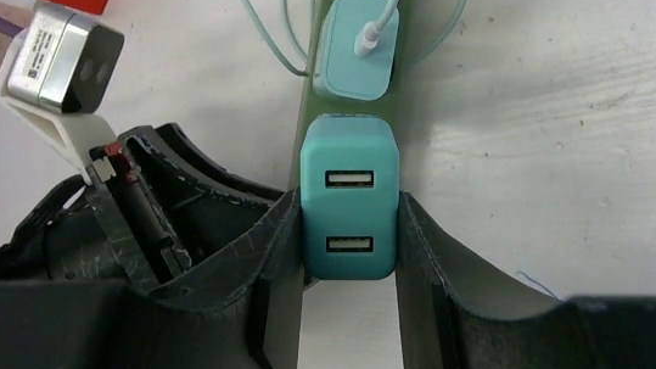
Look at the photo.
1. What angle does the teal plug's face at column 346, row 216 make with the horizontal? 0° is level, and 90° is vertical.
36°
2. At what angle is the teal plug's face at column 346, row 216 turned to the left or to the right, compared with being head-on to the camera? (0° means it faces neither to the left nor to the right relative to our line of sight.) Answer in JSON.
{"direction": "none", "degrees": 0}
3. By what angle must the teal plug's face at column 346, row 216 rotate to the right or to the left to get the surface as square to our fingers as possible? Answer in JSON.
{"turn": "left", "degrees": 1}
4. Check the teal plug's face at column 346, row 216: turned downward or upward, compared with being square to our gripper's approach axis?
up
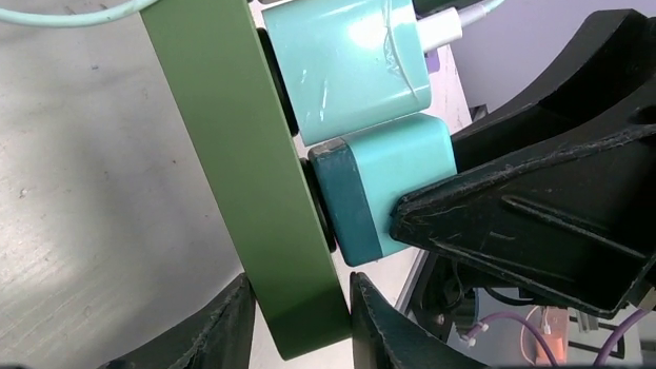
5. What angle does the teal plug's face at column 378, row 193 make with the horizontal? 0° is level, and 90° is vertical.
51°
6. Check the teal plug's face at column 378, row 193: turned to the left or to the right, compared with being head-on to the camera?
right
